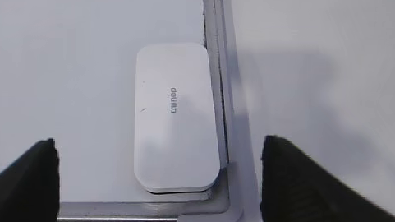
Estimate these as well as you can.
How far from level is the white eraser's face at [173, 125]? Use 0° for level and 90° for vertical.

2°

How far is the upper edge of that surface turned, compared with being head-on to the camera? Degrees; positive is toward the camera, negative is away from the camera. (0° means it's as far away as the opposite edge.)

-31

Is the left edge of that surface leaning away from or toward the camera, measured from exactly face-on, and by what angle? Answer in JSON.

{"direction": "away", "degrees": 3}

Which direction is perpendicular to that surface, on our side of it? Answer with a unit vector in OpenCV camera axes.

[0.00, -0.54, -0.84]

